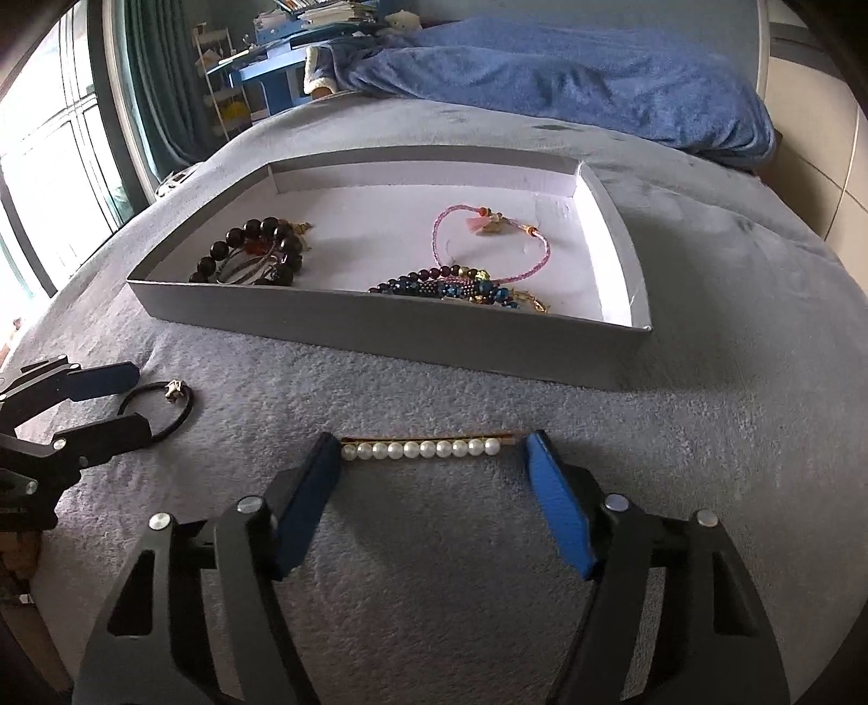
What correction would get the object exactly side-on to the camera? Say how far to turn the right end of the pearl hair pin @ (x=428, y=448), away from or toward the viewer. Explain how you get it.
Ends: right (x=516, y=443); left (x=341, y=448)
Axis, left to right (right, down, forward): x=1.00, y=-0.04, z=-0.01
Result: turn it away from the viewer by 2 deg
